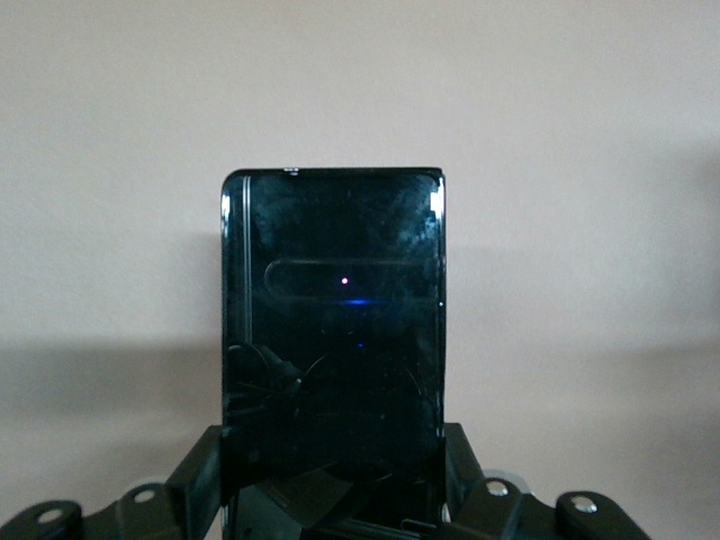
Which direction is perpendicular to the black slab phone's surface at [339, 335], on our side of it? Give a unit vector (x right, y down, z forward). (-0.02, -0.02, -1.00)
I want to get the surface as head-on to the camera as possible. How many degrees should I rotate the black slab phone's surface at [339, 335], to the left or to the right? turn it right by 4°
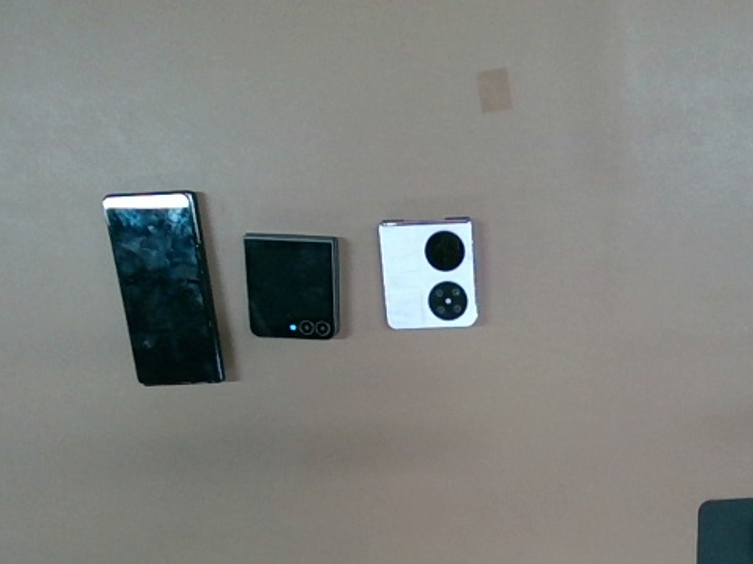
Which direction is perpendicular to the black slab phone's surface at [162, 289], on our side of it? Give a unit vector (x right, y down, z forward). (-0.19, 0.11, -0.98)
